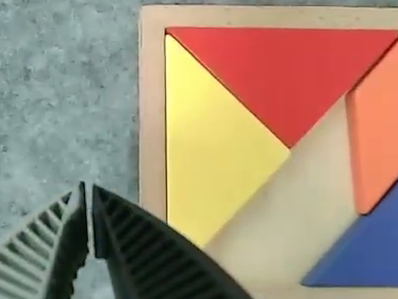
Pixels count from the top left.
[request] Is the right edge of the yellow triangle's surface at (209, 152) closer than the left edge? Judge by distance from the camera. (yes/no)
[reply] no
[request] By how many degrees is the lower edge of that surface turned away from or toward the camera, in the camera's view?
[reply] 6° toward
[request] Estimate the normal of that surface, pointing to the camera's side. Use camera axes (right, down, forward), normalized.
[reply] [0.16, -0.11, -0.98]
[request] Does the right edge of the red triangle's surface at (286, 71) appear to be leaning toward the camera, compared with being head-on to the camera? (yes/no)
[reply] no
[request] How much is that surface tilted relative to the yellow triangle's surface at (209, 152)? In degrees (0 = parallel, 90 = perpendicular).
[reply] 1°
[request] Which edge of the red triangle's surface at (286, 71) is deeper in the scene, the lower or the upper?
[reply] upper
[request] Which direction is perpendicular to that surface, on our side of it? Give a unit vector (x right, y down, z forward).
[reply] [0.17, -0.12, -0.98]
